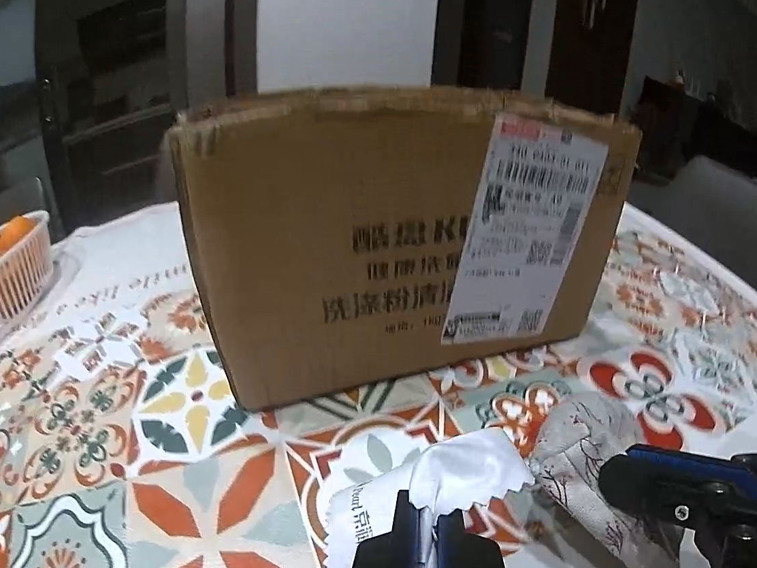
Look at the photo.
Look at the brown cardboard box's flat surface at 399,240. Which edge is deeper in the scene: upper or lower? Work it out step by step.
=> Normal (right, down, forward): [0.30, 0.49, -0.82]
Result: lower
